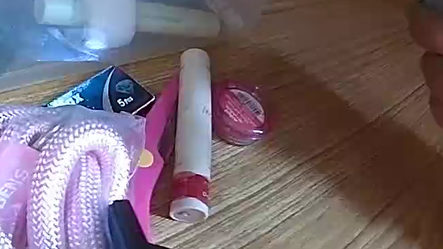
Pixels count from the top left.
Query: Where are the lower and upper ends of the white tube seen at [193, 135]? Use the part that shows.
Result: [187, 222] and [195, 49]
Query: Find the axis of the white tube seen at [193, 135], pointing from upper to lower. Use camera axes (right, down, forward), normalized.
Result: x=0.01, y=0.78, z=-0.62
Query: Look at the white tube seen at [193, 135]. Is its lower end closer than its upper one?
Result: yes
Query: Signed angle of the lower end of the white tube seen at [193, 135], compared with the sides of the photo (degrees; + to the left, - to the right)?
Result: 3
